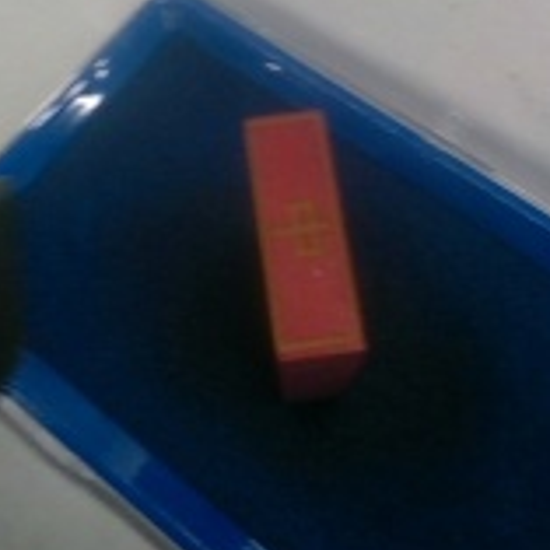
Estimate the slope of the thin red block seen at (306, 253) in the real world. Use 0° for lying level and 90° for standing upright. 1°
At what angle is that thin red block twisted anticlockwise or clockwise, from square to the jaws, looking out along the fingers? 10° anticlockwise
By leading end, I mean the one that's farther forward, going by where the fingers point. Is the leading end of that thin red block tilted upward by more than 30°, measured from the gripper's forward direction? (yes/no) Yes
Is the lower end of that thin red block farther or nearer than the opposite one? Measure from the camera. Nearer
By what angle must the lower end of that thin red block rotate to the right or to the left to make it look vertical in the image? Turn it 9° to the left
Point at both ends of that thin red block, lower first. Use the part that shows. (328, 396) and (285, 114)
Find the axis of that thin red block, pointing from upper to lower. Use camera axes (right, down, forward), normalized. (0.13, 0.95, -0.30)
